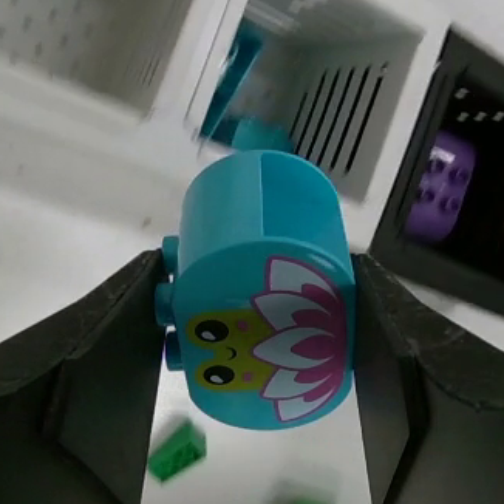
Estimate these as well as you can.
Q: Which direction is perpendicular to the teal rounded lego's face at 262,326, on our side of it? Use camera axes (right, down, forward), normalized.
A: x=-0.02, y=0.53, z=-0.85
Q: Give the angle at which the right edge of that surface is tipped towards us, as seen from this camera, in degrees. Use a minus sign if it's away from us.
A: 0
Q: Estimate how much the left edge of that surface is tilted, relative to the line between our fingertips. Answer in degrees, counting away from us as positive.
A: -1
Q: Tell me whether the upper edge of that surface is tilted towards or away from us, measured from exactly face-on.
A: towards
